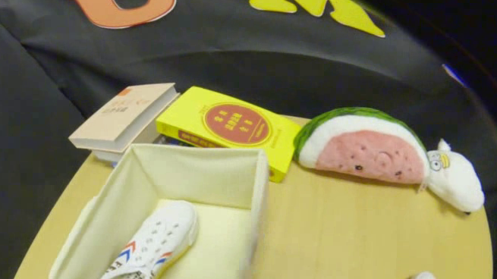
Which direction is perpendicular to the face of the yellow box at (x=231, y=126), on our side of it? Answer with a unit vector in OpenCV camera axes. x=0.25, y=-0.67, z=-0.69
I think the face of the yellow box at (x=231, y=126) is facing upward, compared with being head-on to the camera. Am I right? Yes
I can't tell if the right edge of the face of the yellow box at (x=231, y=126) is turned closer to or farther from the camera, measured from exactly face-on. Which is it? Farther from the camera
